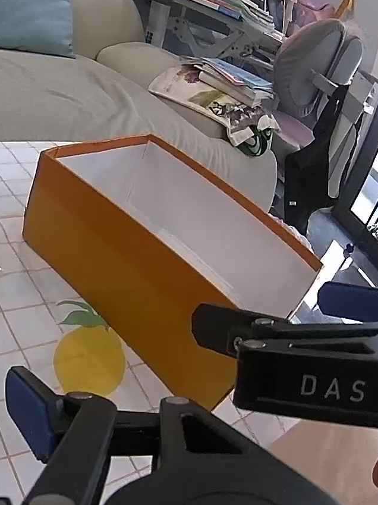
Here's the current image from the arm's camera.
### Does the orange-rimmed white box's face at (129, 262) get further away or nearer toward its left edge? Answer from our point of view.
Further away

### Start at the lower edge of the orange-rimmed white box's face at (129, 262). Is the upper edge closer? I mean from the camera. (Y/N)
Y

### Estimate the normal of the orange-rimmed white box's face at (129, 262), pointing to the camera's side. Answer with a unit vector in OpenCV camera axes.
x=-0.49, y=0.26, z=-0.83

